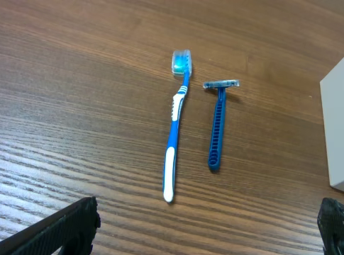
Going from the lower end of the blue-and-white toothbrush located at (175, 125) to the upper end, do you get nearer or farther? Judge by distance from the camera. farther
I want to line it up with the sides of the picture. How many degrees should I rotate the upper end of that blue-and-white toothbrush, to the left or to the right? turn it 8 degrees to the left
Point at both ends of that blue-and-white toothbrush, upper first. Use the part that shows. (186, 49) and (164, 202)
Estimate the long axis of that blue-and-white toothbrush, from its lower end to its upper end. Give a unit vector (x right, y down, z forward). x=0.12, y=-0.83, z=0.54
